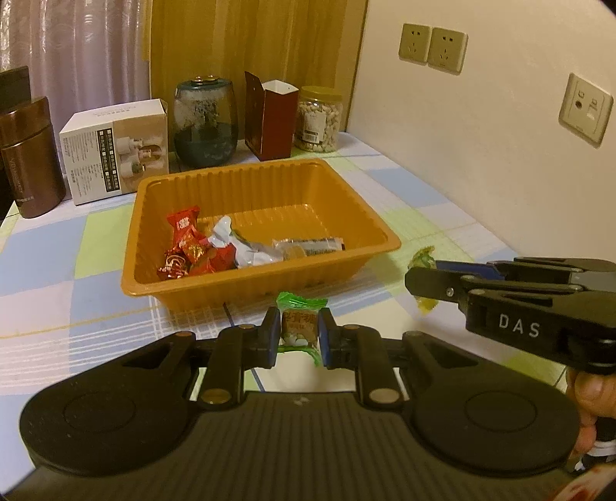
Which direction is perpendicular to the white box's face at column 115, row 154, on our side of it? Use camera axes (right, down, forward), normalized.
[0.50, 0.59, -0.63]
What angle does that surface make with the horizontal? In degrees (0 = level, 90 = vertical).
88°.
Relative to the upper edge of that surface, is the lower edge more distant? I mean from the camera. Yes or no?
Yes.
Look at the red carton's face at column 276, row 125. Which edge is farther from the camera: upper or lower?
The lower edge.
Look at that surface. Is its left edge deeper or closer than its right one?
Closer.
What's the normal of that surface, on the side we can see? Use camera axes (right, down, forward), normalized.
[0.43, 0.64, -0.63]
